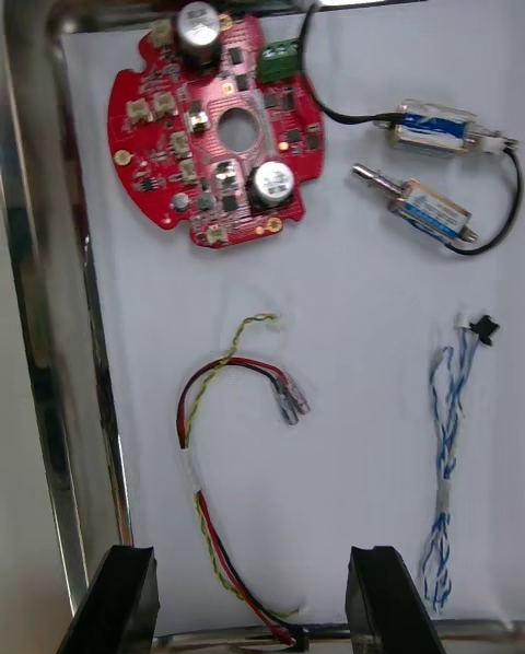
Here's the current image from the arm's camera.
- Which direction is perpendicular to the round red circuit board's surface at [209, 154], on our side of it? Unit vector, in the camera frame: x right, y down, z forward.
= x=0.16, y=0.08, z=-0.98
